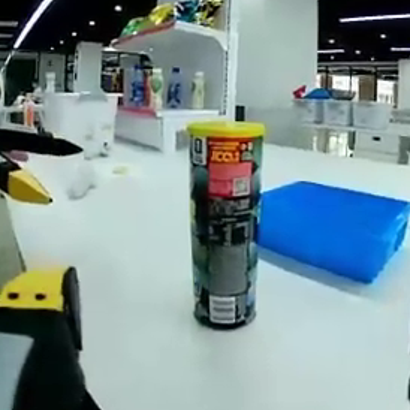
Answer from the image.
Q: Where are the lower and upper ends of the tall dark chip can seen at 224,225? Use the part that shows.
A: 227,328 and 223,121
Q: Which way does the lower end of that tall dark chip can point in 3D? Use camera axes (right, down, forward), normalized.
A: [0.02, 0.93, 0.37]
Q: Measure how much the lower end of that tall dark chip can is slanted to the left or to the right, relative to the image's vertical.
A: 1° to the right
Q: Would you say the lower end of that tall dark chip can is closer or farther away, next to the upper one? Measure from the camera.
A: Farther away
